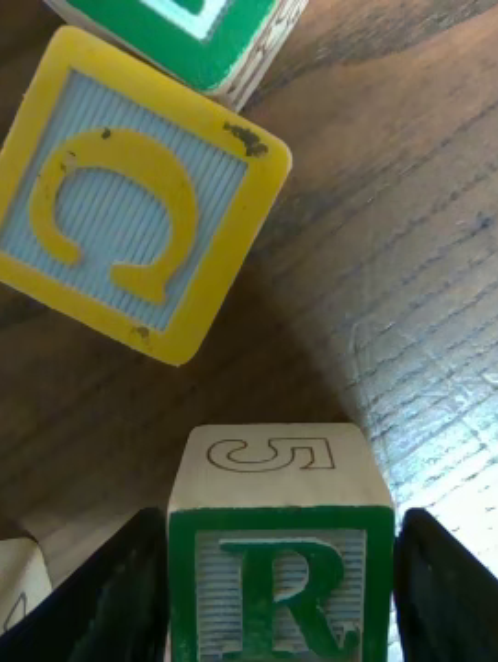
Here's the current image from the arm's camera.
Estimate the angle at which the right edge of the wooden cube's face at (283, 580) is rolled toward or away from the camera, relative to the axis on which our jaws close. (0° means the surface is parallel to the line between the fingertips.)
0°
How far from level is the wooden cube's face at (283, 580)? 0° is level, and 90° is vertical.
4°
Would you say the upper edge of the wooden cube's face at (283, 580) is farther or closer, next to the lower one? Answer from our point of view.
closer
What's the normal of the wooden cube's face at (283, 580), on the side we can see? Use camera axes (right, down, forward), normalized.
(-0.04, 0.14, -0.99)
